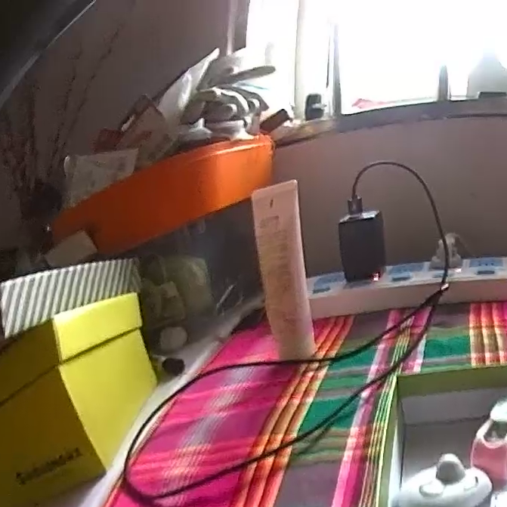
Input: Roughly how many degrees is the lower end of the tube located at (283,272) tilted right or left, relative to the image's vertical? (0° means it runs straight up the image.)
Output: 7° right.
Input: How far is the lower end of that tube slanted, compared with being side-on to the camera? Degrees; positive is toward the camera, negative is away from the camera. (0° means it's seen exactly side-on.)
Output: -8
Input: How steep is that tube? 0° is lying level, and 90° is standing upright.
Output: 84°.
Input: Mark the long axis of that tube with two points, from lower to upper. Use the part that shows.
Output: (297,361) and (276,183)
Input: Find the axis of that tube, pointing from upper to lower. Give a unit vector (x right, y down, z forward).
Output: (0.20, 0.98, 0.08)
